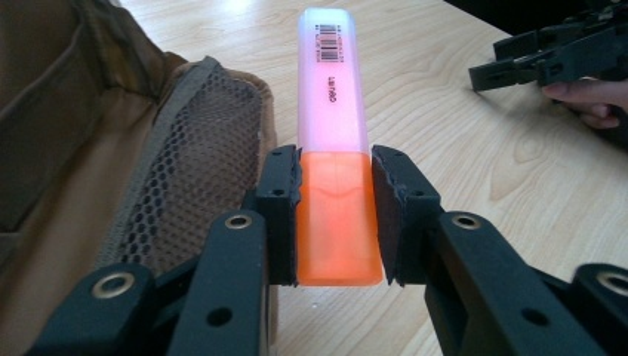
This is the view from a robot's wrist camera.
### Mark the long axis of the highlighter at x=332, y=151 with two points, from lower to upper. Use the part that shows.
x=338, y=286 and x=324, y=7

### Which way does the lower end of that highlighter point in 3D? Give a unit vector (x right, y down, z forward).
[0.02, 0.89, -0.46]

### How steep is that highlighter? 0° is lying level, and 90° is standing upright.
11°

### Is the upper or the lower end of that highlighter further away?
the upper end

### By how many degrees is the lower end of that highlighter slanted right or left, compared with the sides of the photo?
right by 3°

